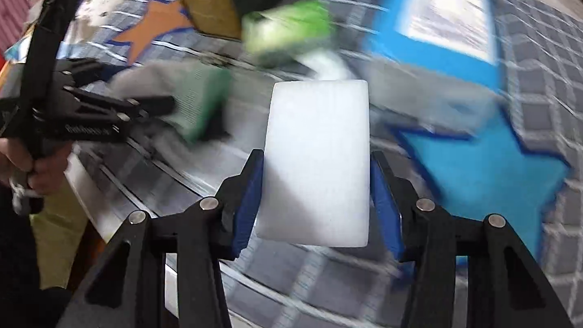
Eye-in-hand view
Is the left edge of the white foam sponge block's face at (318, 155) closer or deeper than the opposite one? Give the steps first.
Normal (right, down, forward): (-0.26, -0.19, -0.95)
Result: deeper
